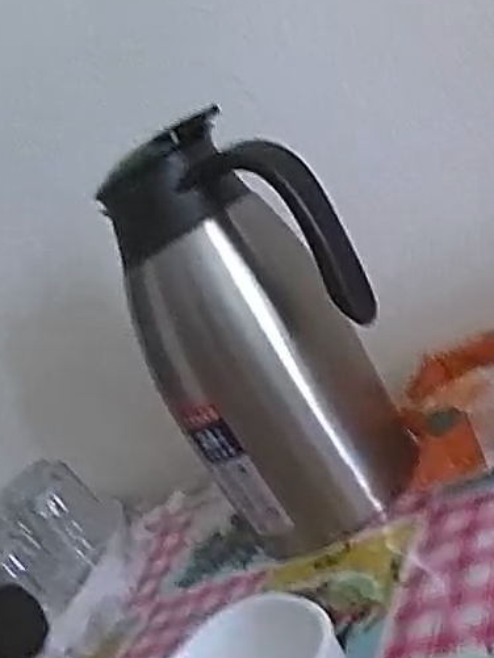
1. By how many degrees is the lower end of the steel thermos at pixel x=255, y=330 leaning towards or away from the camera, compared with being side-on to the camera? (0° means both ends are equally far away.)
away by 5 degrees
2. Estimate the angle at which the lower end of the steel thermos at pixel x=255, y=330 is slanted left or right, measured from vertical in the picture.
right by 25 degrees
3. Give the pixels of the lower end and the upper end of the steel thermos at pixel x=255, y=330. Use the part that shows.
x=358, y=533 and x=169, y=124
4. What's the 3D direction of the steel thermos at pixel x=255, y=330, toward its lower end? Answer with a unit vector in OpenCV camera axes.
x=0.46, y=0.89, z=0.07
